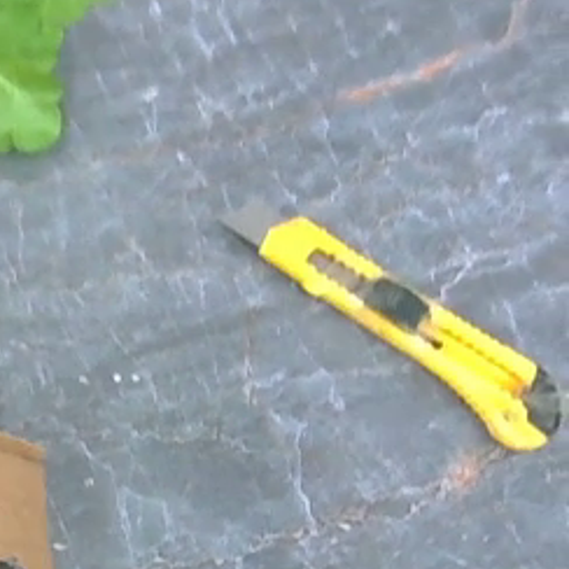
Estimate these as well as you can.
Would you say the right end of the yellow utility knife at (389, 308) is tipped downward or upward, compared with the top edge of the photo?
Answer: Down
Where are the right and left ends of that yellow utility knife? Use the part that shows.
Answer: (566, 425) and (234, 205)
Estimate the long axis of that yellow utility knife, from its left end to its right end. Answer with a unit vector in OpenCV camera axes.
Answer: x=0.79, y=0.61, z=0.04
